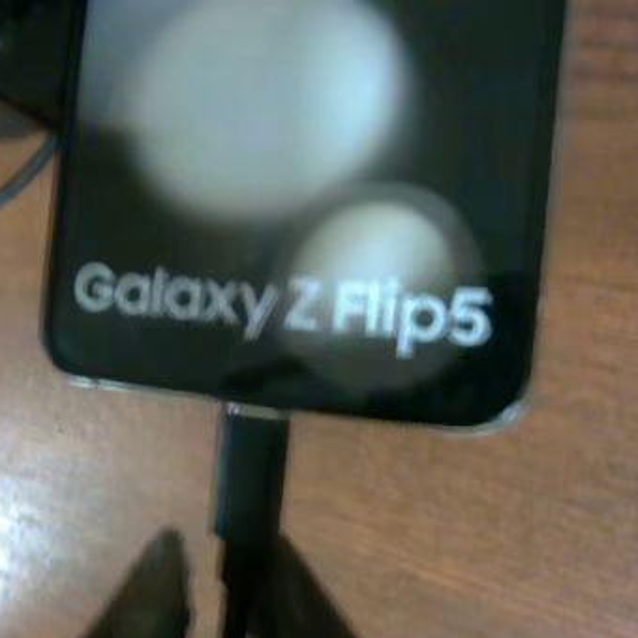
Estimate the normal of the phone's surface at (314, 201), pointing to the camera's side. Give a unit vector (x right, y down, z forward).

[-0.07, -0.06, -1.00]

